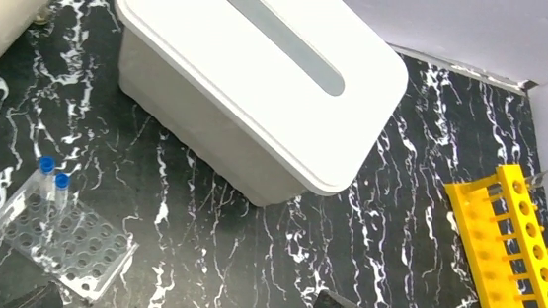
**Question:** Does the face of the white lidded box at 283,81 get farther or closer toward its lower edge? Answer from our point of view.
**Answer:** closer

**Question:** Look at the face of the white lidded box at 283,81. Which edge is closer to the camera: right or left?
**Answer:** left

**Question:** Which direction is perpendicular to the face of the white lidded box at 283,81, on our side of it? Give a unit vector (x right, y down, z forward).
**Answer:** x=0.49, y=-0.38, z=-0.78

